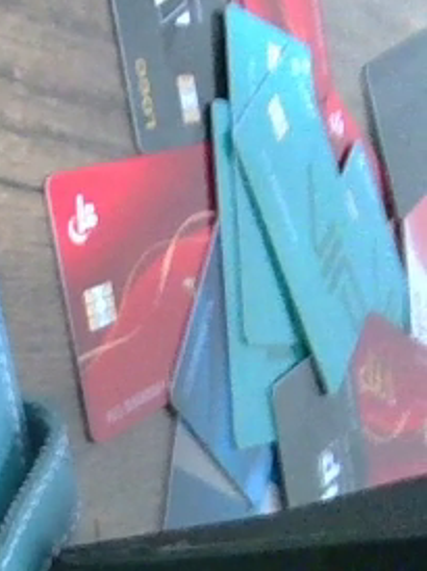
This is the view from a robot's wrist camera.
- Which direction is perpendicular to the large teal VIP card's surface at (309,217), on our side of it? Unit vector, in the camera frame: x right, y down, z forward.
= (0.91, -0.11, -0.41)
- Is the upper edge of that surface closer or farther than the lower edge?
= Farther.
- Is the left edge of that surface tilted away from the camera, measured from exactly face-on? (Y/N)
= N
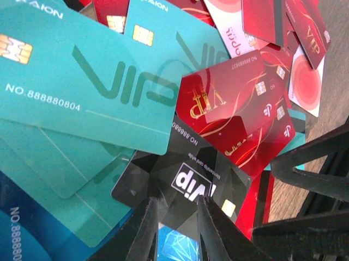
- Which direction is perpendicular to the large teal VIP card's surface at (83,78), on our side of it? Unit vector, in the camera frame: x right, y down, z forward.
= (0.50, -0.05, -0.86)
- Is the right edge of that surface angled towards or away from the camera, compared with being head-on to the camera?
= Away.
